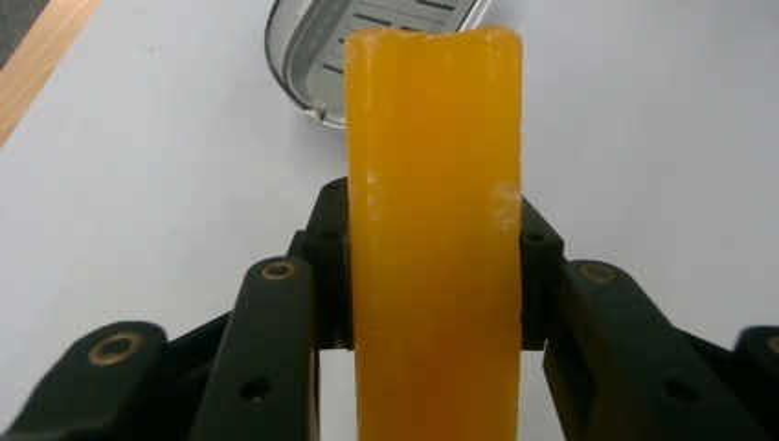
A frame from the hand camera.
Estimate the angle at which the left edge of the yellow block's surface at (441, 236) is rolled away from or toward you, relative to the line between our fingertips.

Toward me by 2 deg.

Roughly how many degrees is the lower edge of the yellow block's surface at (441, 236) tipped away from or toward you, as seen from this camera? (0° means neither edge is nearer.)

Away from me by 7 deg.

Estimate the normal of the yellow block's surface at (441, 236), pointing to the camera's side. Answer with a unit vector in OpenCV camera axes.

x=0.04, y=0.08, z=-1.00

